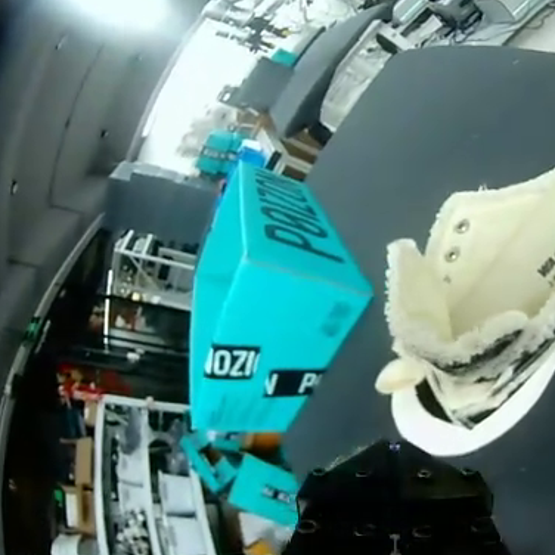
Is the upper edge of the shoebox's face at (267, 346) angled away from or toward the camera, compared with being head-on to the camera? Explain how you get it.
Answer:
Normal (right, down, forward): x=0.16, y=0.53, z=-0.83
Result: Toward the camera
